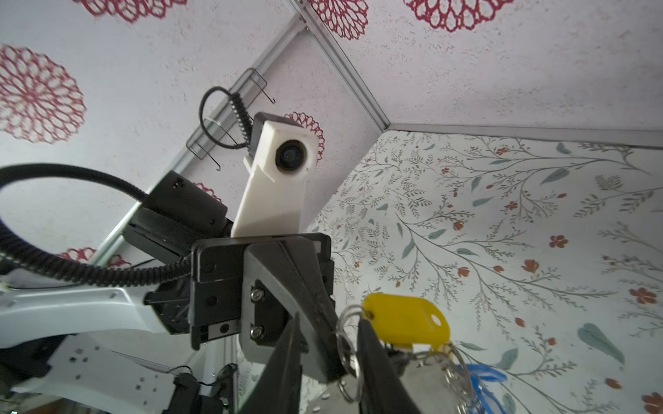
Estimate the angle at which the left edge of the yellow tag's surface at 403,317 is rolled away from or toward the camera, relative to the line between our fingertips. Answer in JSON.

{"direction": "toward", "degrees": 12}

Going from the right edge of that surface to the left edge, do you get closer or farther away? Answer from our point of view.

closer

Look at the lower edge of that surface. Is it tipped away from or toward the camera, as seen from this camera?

toward

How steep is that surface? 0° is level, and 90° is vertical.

53°

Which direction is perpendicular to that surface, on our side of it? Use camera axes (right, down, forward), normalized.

(0.21, -0.80, -0.56)

